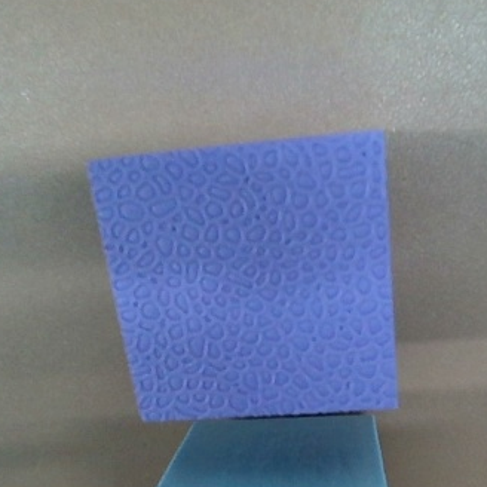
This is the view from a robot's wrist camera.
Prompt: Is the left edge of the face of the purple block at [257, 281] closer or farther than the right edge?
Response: farther

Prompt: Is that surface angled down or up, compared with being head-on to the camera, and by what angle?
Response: down by 15°

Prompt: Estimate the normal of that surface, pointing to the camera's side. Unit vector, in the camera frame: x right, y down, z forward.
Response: [-0.22, 0.19, -0.96]

